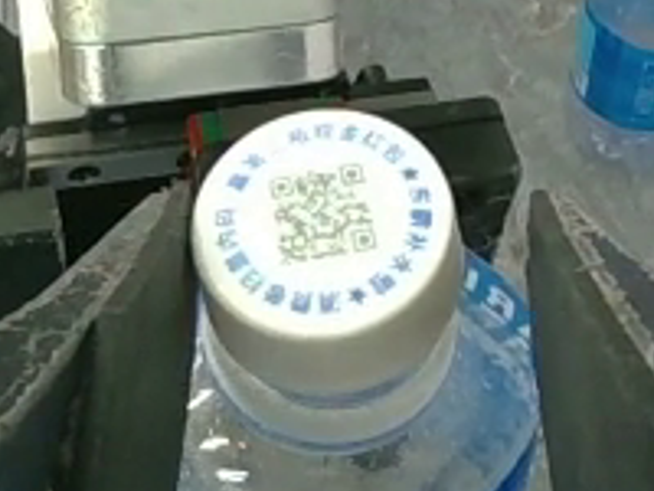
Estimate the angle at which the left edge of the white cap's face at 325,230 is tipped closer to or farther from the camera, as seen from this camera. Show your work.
Normal (right, down, forward): (-0.09, -0.47, -0.88)
Result: Farther by 6°.
